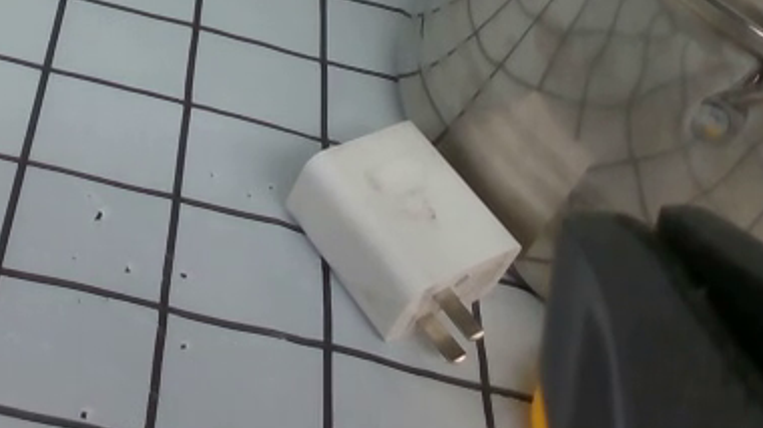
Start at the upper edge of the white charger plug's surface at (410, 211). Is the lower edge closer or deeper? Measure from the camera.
closer

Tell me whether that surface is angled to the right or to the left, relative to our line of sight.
right

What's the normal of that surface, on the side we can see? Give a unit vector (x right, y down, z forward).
[0.35, -0.64, -0.68]

